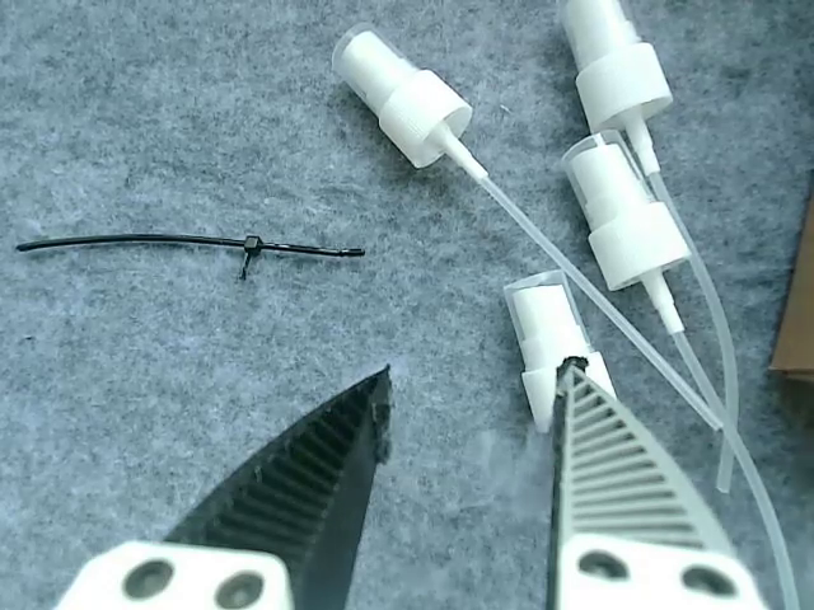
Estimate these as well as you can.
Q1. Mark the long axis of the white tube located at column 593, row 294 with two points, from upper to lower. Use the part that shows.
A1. column 480, row 176 and column 721, row 427

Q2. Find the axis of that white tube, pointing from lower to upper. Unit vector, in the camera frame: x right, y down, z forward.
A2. [-0.65, -0.74, 0.16]

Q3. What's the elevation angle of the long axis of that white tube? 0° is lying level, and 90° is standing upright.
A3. 1 degree

